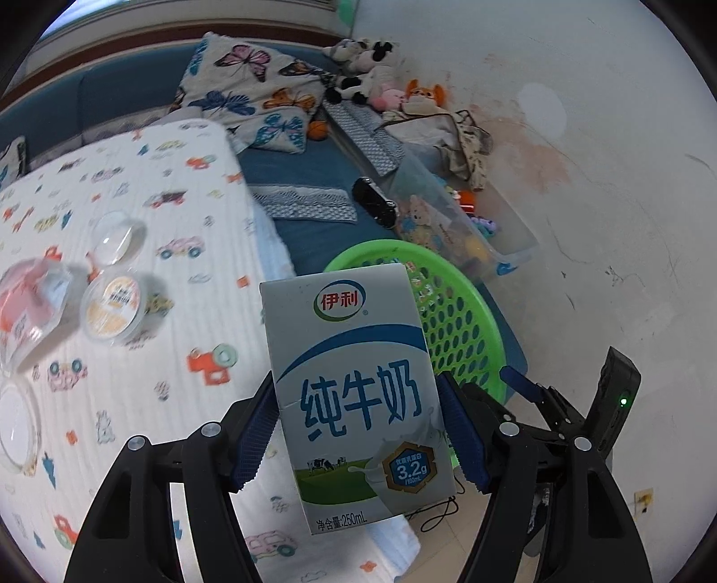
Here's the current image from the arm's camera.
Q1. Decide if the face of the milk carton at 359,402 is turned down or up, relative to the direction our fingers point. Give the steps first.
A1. Normal (right, down, forward): (0.15, -0.34, -0.93)
Fingers: (-0.01, -0.22, 0.98)
Result: up

